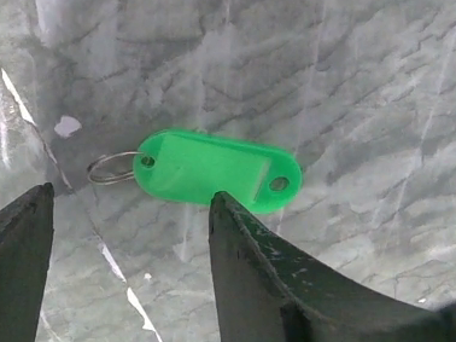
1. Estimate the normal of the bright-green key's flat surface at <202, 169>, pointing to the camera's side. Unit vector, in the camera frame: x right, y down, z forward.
x=0.12, y=0.54, z=-0.83
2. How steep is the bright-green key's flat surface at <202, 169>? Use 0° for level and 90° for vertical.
2°
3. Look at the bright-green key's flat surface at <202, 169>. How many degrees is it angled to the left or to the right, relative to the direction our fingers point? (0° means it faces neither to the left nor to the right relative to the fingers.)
0°
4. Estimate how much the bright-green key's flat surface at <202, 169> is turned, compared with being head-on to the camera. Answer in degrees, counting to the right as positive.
5
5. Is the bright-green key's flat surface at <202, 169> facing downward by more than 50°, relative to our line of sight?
Nope
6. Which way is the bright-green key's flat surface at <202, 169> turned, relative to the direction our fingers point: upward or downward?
Up
